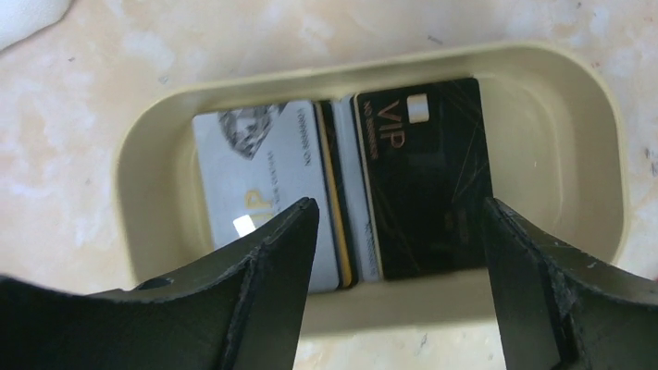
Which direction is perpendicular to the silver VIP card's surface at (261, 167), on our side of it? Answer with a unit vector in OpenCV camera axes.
x=-0.21, y=0.15, z=-0.96
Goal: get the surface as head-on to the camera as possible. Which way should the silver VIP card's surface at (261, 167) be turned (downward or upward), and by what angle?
Turn it 7 degrees up.
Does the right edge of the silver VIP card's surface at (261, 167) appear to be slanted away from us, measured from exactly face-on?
No.
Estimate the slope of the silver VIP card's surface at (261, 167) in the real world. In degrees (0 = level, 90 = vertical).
1 degree.
